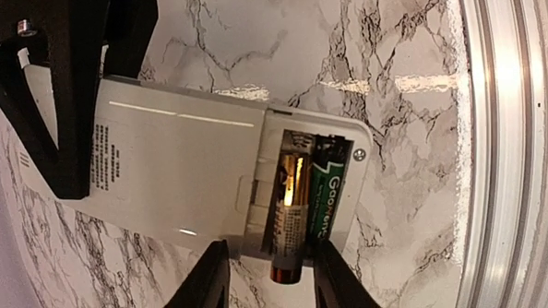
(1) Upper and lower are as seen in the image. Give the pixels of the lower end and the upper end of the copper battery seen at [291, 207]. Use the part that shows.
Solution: [285, 283] and [297, 132]
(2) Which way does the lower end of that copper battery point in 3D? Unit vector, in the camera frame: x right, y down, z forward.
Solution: (-0.06, 0.99, 0.11)
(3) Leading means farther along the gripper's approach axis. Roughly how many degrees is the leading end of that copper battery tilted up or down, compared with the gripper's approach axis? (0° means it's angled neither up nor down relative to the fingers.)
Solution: 61° up
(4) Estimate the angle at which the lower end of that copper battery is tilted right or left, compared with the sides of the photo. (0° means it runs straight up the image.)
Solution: 4° left
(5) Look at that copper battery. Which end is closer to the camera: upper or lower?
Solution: The upper end
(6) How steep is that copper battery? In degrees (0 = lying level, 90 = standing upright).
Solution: 7°
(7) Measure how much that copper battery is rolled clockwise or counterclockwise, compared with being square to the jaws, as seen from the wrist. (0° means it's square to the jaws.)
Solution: 5° clockwise
